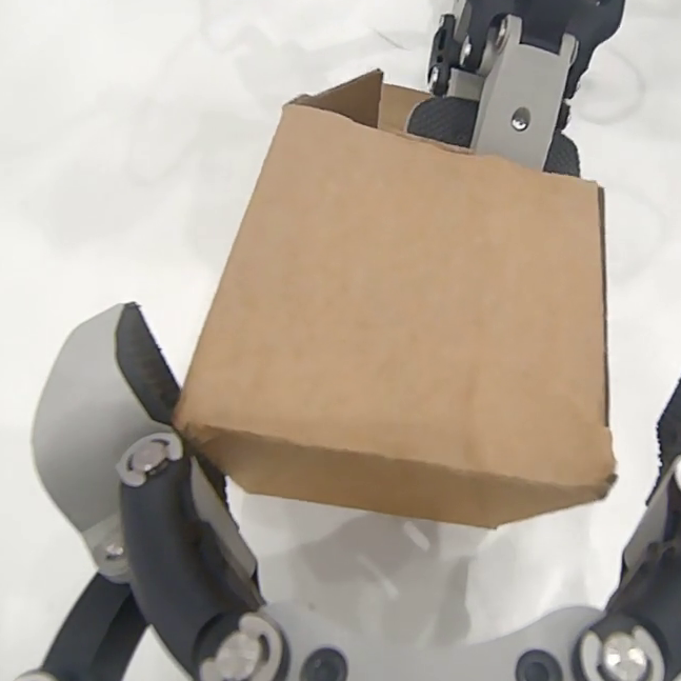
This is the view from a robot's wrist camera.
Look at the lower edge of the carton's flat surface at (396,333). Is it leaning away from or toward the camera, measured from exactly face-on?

toward the camera

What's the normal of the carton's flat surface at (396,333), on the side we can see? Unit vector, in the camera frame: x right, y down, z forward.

[0.04, -0.41, -0.91]

